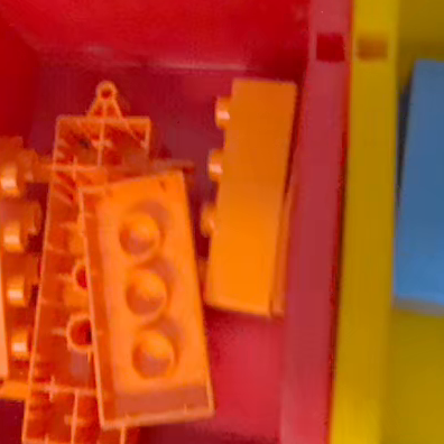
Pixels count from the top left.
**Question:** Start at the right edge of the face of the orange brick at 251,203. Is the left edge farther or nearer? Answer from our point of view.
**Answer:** farther

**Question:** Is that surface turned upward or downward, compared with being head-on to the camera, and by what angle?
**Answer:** 12 degrees upward

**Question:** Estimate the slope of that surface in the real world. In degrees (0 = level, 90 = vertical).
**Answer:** 10 degrees

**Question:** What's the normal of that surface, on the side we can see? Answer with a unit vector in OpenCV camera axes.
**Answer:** [-0.30, -0.18, -0.94]

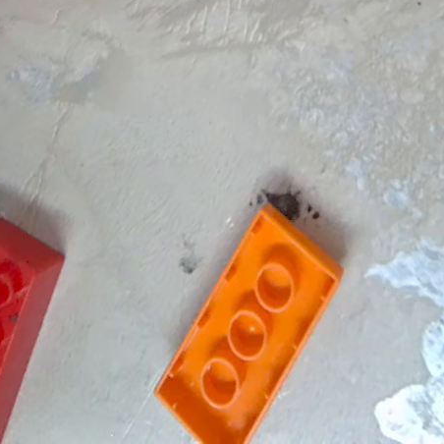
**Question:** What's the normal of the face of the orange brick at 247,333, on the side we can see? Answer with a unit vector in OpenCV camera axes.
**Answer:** [-0.30, 0.26, -0.92]

